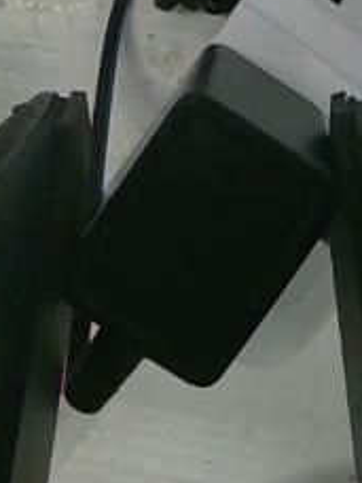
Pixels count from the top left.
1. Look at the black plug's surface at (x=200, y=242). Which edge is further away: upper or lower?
the lower edge
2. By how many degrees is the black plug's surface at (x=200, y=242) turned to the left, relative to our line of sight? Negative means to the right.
3
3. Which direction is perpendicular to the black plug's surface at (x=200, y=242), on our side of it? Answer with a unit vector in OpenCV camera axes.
x=-0.08, y=0.26, z=-0.96
